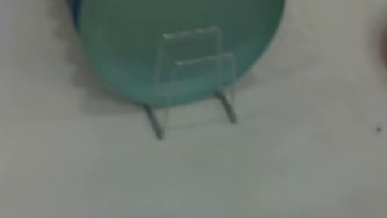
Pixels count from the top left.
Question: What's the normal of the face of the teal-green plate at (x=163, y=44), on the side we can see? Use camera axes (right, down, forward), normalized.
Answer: (0.28, 0.71, -0.65)

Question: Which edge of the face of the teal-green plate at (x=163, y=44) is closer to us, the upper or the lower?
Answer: the upper edge

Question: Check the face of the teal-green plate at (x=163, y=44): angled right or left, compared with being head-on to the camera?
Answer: right

